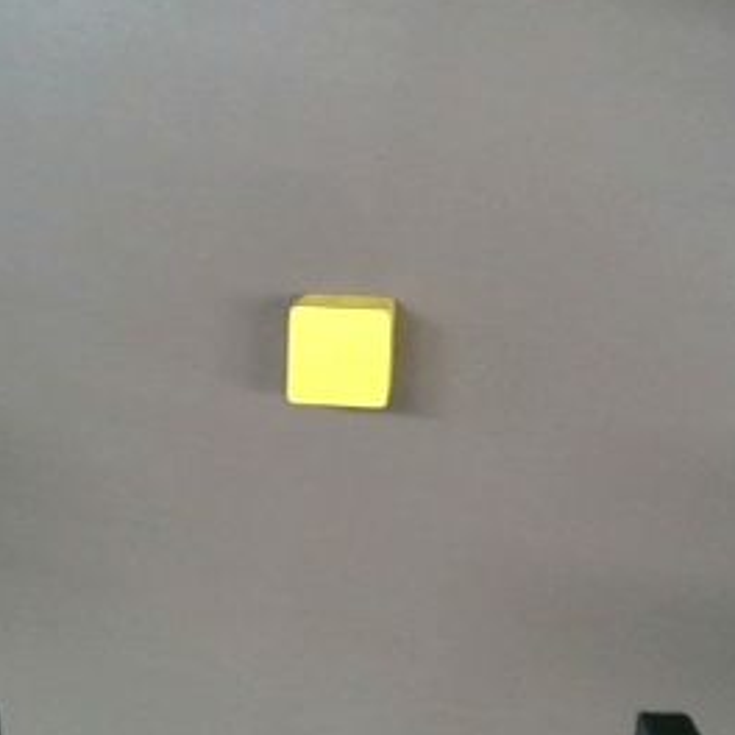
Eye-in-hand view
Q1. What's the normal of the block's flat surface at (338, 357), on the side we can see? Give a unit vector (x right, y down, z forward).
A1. (-0.08, 0.19, -0.98)

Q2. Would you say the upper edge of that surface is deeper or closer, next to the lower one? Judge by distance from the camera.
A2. Closer

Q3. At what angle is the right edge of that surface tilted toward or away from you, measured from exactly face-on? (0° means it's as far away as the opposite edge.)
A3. 6 degrees toward

